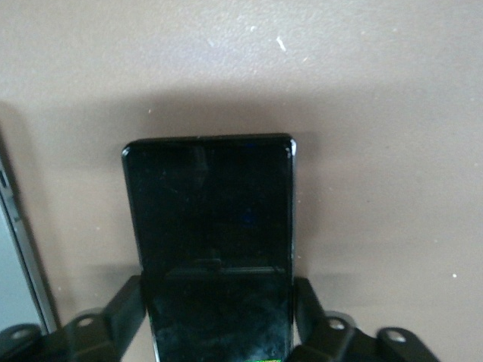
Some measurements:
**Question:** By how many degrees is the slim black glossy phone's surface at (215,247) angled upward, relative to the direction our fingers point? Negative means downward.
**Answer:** -10

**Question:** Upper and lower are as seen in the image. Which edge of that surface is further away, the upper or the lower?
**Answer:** the lower edge

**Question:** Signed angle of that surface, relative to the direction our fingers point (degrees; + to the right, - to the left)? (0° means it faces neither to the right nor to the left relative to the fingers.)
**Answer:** -2

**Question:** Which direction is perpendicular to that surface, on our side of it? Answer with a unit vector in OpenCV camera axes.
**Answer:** (-0.03, 0.28, -0.96)

